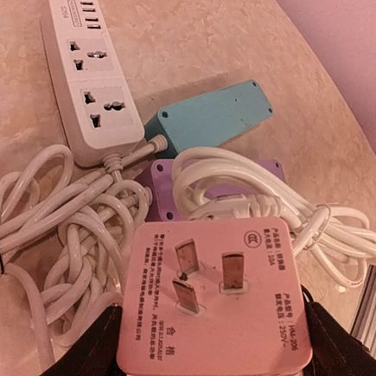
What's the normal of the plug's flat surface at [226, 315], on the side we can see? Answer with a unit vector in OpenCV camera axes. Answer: x=-0.09, y=-0.69, z=-0.72
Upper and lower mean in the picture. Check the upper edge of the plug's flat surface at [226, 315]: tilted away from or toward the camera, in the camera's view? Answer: away from the camera
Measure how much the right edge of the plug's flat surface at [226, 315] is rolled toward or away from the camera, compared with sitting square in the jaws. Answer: 1° toward the camera
